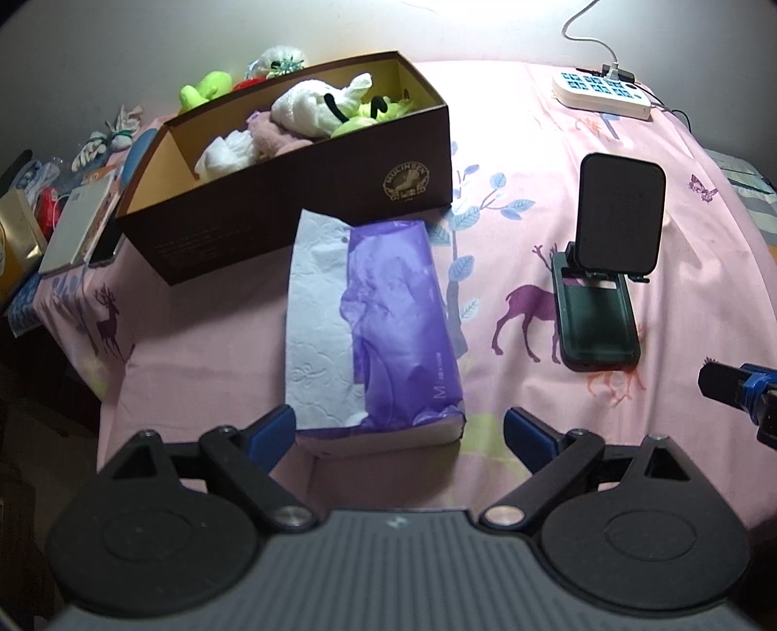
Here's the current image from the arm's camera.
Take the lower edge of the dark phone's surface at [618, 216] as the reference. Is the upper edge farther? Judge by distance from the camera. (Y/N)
N
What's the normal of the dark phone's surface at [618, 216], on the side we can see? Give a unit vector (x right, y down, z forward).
(-0.20, 0.40, -0.90)
